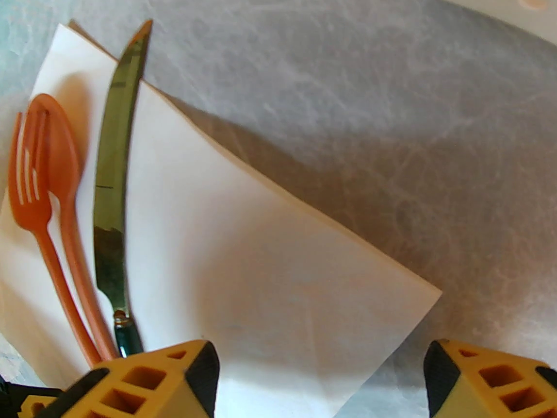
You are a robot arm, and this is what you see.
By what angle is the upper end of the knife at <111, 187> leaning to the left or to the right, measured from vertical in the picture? 3° right
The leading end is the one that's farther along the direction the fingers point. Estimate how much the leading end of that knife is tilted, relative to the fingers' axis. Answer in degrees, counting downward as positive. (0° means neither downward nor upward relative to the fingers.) -66
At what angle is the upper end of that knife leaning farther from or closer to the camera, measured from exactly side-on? 8° closer
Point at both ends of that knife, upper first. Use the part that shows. <139, 18> and <123, 357>
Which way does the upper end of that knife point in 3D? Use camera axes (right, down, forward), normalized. [0.09, -0.99, -0.13]
